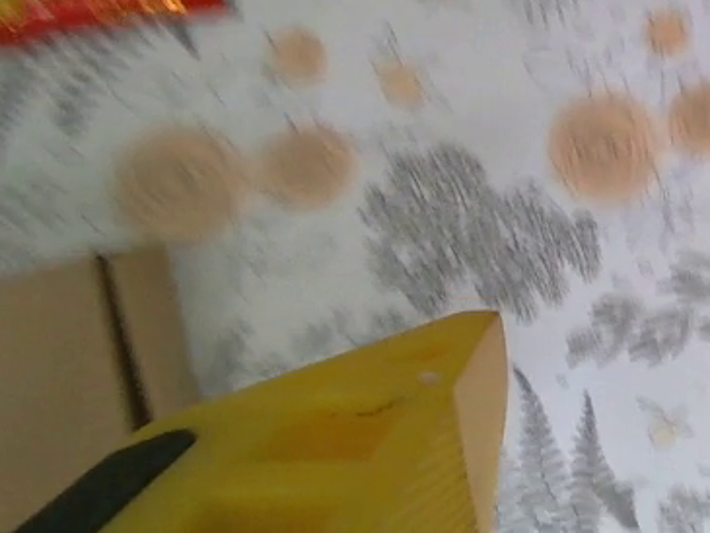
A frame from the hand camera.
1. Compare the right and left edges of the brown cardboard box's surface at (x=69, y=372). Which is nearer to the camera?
Right
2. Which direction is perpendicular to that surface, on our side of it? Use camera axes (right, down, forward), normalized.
[-0.07, 0.01, -1.00]
